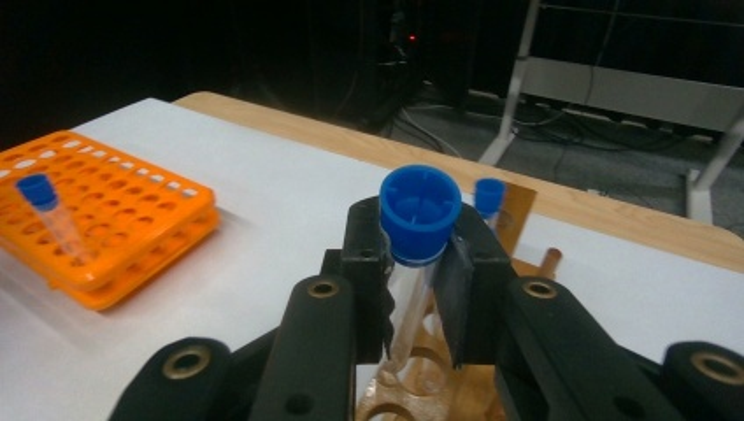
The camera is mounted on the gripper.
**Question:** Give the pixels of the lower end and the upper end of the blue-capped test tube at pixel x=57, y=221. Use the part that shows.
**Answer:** x=84, y=263 and x=28, y=176

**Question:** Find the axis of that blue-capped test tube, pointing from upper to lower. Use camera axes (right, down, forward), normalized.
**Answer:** [-0.11, 0.72, 0.68]

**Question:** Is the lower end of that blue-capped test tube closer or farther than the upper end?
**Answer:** Farther.

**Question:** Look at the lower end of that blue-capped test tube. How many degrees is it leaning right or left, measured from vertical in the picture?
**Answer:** Right by 33 degrees.

